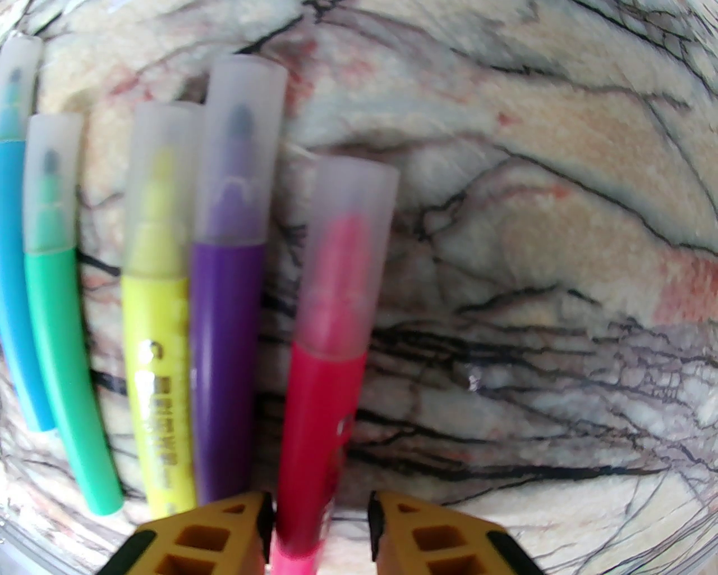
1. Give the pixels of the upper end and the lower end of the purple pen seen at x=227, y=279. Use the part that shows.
x=251, y=55 and x=229, y=506
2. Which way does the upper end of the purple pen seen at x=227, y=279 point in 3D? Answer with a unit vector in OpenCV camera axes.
[0.12, -0.97, -0.19]
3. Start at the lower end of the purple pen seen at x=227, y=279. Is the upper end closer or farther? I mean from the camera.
closer
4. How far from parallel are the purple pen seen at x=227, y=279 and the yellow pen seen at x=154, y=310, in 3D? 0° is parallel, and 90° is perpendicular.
2 deg
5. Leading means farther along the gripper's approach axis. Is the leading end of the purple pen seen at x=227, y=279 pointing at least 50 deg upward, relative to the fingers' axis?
yes
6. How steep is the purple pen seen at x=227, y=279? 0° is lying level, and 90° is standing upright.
3 deg
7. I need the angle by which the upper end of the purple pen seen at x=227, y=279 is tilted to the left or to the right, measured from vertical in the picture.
3 deg right
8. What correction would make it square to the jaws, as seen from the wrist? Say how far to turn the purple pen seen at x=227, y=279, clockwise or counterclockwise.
turn it 6 deg CCW
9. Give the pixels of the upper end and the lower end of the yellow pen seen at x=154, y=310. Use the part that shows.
x=172, y=101 and x=175, y=517
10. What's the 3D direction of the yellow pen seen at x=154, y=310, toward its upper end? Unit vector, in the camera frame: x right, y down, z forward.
[0.11, -0.98, -0.16]
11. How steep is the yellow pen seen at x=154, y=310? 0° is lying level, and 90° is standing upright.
5 deg
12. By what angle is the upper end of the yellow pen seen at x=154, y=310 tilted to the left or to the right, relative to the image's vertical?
0 deg
